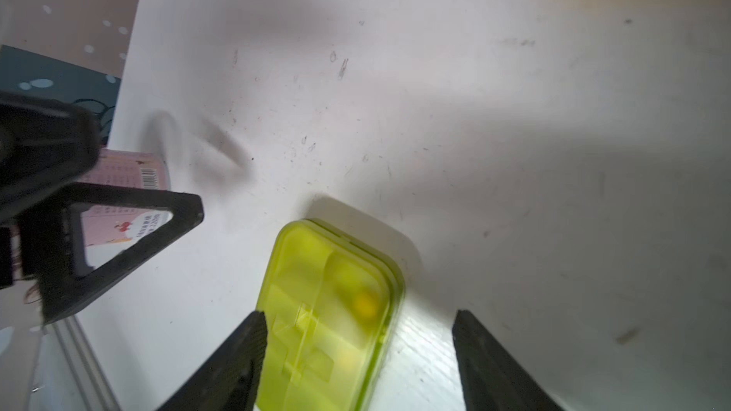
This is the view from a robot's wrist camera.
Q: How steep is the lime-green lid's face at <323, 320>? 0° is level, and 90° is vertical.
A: 4 degrees
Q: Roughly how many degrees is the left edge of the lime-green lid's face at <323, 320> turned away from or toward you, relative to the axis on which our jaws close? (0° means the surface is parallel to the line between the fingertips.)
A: 27 degrees away from me
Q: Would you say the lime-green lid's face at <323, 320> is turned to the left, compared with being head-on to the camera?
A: yes
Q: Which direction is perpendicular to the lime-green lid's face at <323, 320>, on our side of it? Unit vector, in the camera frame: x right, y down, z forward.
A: x=-0.43, y=-0.01, z=-0.90
